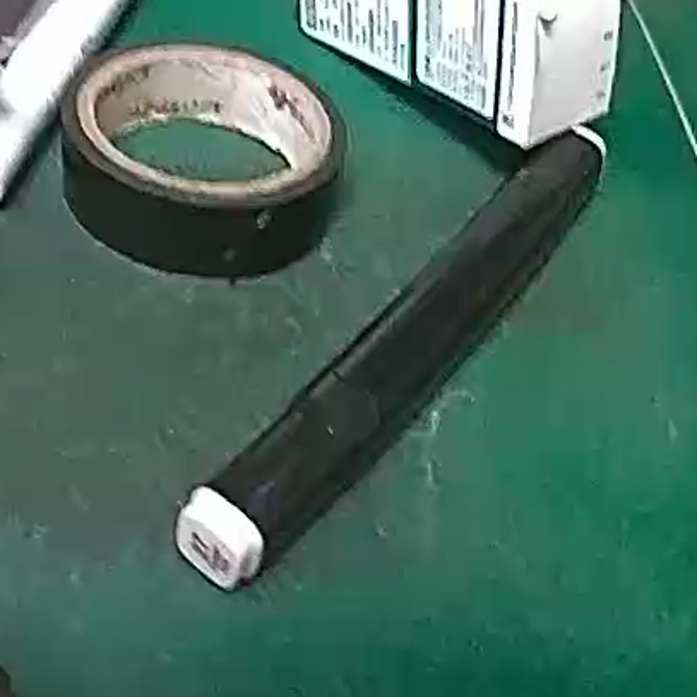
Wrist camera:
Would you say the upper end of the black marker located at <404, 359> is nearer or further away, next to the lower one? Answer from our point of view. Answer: further away
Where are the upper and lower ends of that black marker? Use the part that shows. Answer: <595, 135> and <194, 571>
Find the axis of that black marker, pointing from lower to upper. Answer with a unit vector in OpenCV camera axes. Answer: [0.54, -0.51, 0.67]
